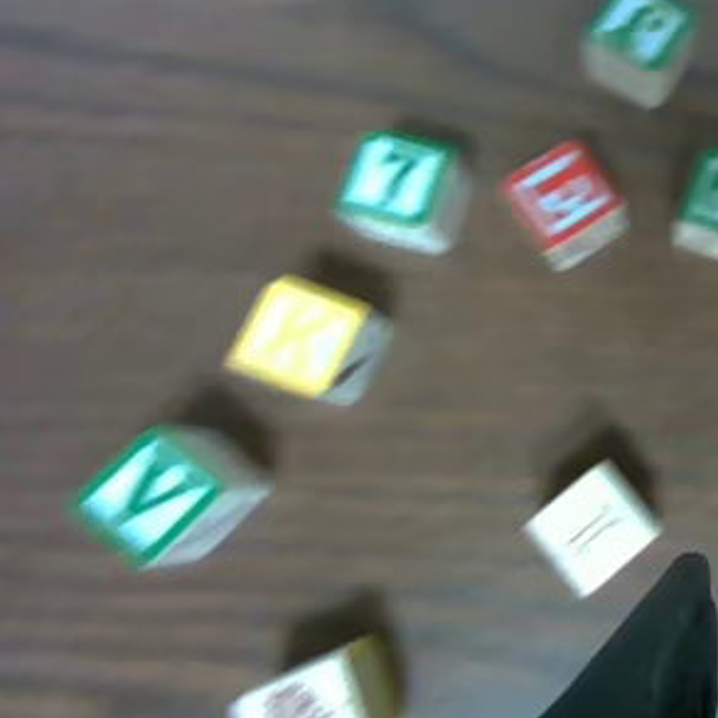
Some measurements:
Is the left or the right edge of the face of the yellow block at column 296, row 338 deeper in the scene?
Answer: the left edge
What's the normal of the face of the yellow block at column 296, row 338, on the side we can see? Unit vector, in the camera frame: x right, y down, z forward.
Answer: x=-0.32, y=-0.13, z=-0.94
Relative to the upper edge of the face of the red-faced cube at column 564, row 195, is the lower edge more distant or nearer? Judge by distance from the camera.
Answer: nearer
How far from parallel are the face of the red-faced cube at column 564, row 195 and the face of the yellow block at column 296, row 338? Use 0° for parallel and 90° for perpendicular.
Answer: 1 degree
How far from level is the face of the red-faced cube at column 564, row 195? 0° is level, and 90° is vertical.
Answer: 2 degrees
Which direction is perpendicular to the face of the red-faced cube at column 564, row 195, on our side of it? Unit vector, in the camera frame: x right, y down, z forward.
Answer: x=-0.33, y=-0.13, z=-0.93
